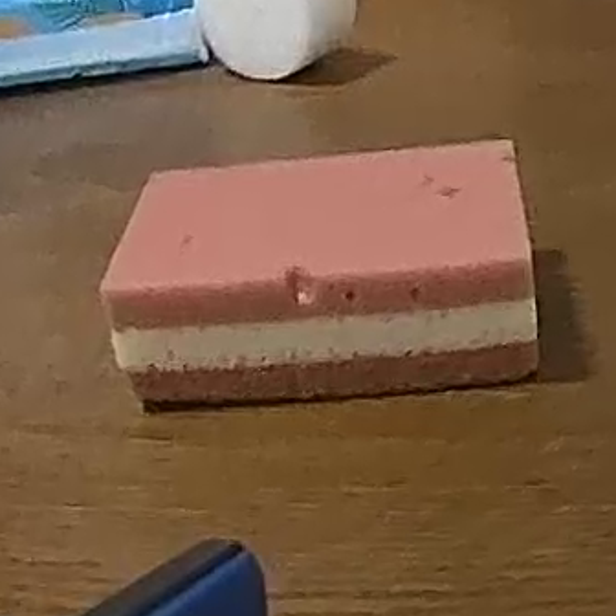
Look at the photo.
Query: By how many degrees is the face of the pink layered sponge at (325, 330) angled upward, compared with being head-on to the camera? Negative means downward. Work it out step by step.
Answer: Normal (right, down, forward): [-0.07, 0.41, -0.91]
Result: -26
